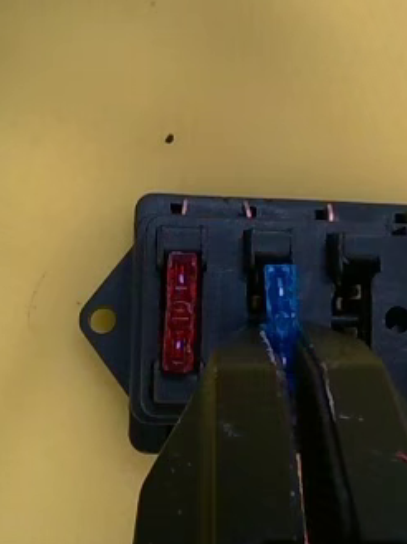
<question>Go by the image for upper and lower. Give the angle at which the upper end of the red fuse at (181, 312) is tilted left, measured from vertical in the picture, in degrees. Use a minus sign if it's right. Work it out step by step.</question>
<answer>Ends: upper (182, 251); lower (179, 374)
Result: -2</answer>
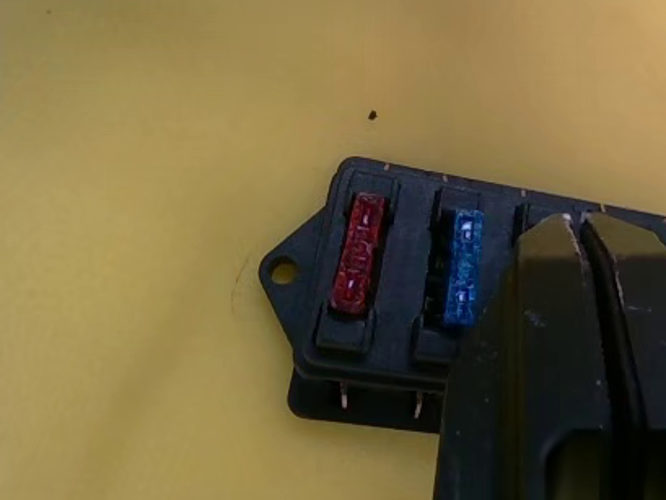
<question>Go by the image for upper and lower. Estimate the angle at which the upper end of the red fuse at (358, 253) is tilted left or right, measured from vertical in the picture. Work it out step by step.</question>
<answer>Ends: upper (371, 194); lower (346, 314)
Result: 12° right</answer>
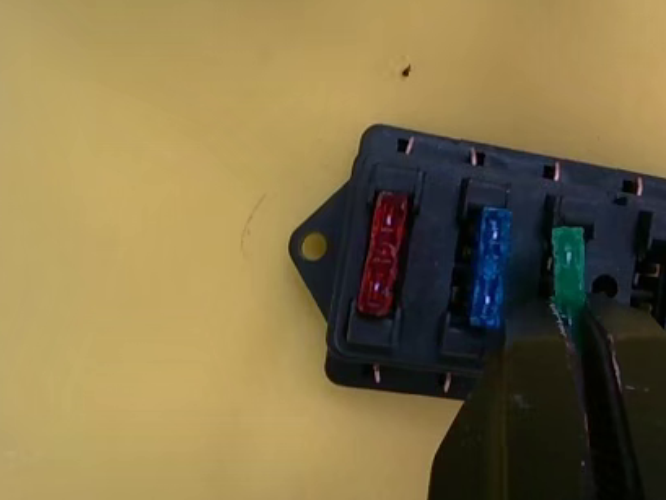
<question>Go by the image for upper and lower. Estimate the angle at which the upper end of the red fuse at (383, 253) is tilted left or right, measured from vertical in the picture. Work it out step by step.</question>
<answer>Ends: upper (394, 192); lower (372, 315)
Result: 10° right</answer>
